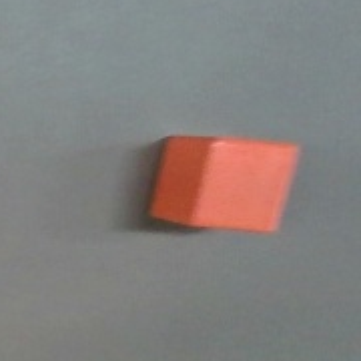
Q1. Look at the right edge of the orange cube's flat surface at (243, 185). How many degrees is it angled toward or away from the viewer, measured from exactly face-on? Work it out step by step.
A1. Normal (right, down, forward): (0.47, 0.03, -0.88)
Result: away by 32°

